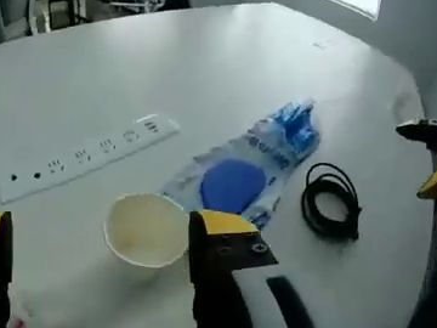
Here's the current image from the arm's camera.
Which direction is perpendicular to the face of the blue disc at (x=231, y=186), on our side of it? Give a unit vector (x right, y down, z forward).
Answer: (0.19, -0.61, -0.77)
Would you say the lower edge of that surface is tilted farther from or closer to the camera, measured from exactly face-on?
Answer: closer
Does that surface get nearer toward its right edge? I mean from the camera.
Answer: no
